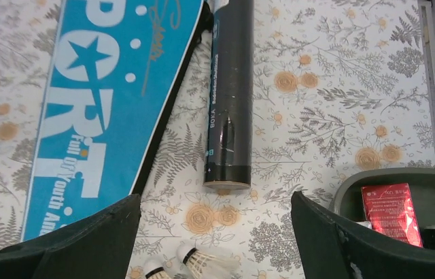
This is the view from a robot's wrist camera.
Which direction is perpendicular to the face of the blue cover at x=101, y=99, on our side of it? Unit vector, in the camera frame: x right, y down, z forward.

[-0.02, -0.32, -0.95]

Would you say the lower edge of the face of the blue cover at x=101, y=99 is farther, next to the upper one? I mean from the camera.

no

